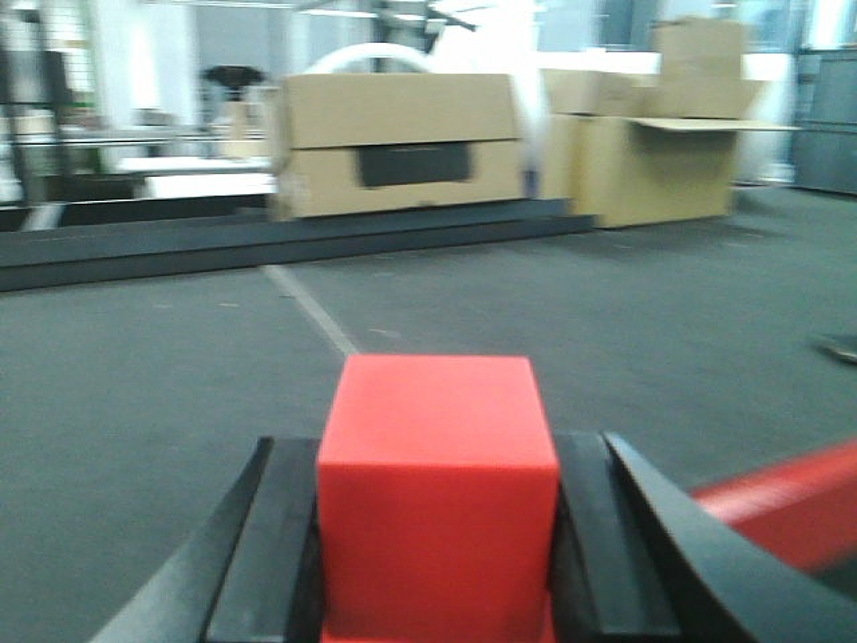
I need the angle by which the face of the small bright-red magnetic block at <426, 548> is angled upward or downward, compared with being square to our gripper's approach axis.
0 deg
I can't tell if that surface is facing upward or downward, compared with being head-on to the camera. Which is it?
down
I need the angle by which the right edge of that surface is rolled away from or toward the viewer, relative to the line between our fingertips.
1 deg toward
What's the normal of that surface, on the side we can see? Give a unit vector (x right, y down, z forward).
(-0.01, 0.40, -0.92)
